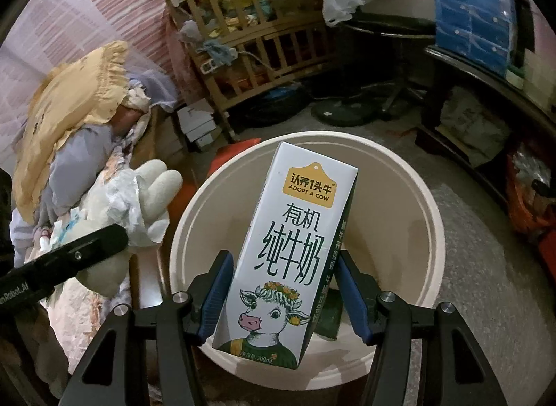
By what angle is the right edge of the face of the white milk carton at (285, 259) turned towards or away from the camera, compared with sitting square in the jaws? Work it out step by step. Normal (right, down, forward): [0.04, -0.19, -0.98]
Line between the fingertips: [1.00, 0.00, 0.00]
Result: 2 degrees away from the camera
